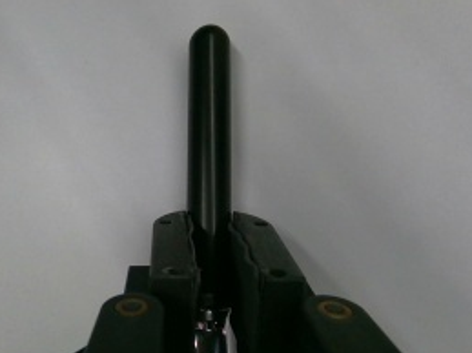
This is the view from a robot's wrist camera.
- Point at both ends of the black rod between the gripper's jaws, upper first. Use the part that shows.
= (207, 26) and (211, 304)
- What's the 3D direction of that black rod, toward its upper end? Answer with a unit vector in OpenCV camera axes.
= x=-0.03, y=-0.98, z=0.18
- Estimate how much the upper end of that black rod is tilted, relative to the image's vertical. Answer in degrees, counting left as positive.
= 1
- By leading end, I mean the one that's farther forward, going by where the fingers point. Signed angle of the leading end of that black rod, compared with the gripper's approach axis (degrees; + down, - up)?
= -67
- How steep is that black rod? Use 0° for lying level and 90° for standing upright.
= 2°
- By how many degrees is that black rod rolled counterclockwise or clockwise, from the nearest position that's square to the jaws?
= 1° counterclockwise
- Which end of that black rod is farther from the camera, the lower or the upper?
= The upper end
